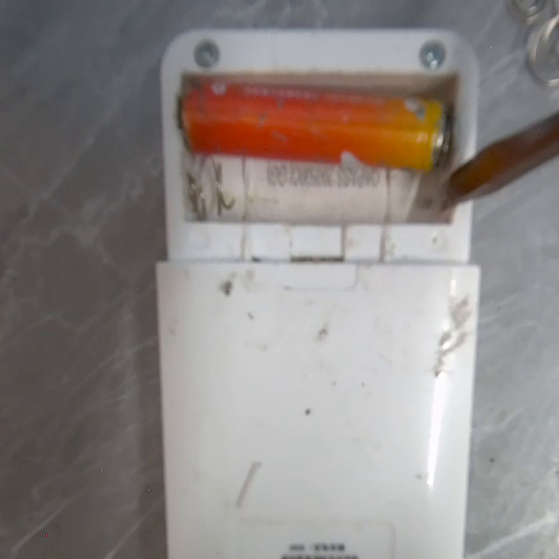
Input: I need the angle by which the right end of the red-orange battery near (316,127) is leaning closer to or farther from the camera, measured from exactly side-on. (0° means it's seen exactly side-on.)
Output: 3 degrees closer
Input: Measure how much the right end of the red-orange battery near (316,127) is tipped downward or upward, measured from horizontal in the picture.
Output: 5 degrees down
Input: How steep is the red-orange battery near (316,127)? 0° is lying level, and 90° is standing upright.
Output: 6 degrees
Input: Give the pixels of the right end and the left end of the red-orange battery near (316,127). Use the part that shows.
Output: (450,139) and (179,114)
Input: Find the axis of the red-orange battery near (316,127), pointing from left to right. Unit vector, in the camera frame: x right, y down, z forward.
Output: (0.99, 0.08, -0.11)
